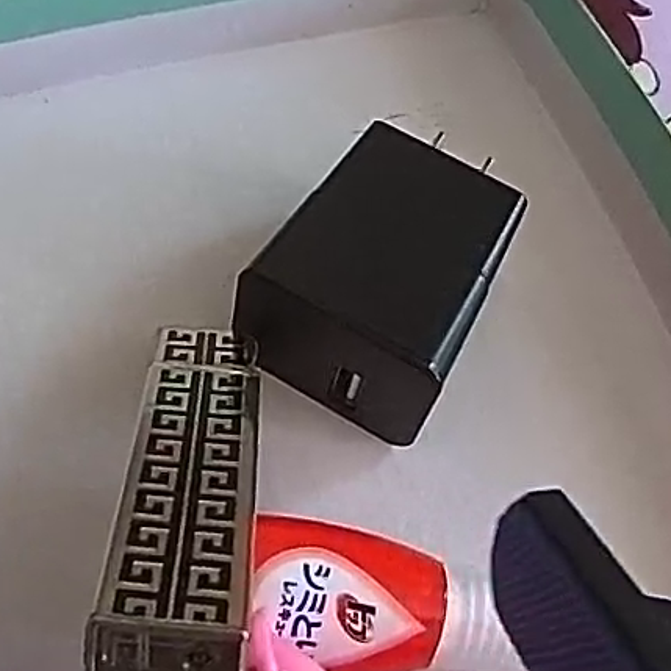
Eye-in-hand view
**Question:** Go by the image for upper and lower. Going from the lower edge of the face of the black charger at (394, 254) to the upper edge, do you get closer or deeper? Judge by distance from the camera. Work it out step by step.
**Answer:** Normal (right, down, forward): x=0.18, y=-0.53, z=-0.83
Result: Deeper

